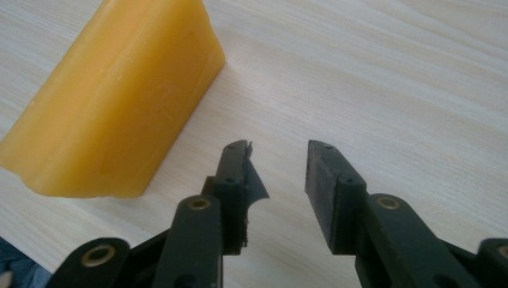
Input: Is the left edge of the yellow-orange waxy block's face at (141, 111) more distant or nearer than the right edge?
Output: nearer
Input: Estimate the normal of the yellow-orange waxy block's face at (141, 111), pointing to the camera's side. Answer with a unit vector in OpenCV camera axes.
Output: [0.85, 0.45, -0.27]
